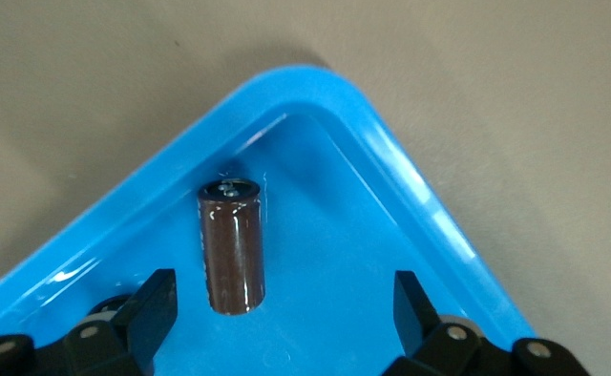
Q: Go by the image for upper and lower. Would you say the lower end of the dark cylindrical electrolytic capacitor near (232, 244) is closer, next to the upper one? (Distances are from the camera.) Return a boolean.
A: false
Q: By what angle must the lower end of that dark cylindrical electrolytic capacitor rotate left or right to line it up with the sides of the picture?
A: turn it left by 6 deg
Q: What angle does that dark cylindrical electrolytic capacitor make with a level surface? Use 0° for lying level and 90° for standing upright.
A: 2 deg
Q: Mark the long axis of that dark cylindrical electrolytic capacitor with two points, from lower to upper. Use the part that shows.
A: (239, 313) and (226, 179)
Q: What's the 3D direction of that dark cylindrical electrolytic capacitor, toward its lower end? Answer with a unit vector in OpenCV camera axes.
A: x=0.02, y=0.92, z=0.39
